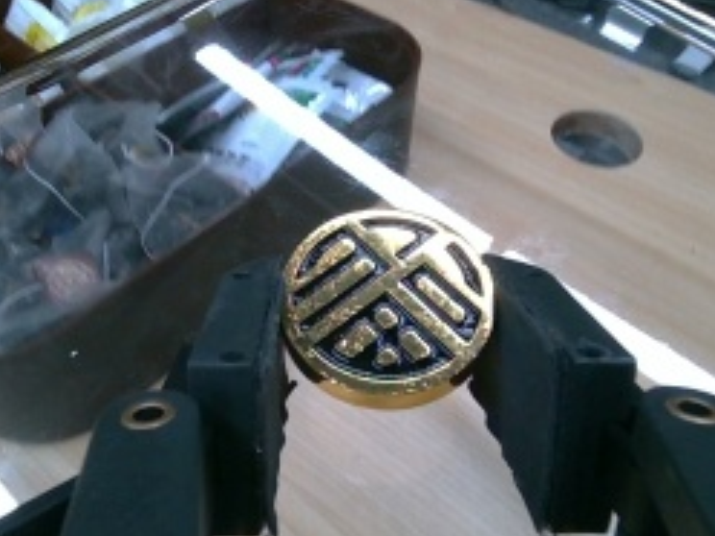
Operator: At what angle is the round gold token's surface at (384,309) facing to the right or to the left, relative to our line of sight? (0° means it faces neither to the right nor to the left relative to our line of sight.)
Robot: Left by 4°.
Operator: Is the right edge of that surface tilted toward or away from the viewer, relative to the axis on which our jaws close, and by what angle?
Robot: Toward by 8°.
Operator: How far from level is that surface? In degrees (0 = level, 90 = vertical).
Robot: 13°.
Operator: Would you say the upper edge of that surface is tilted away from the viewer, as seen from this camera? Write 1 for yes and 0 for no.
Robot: 1
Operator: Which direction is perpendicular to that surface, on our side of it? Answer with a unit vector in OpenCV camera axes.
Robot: x=-0.10, y=-0.47, z=-0.88
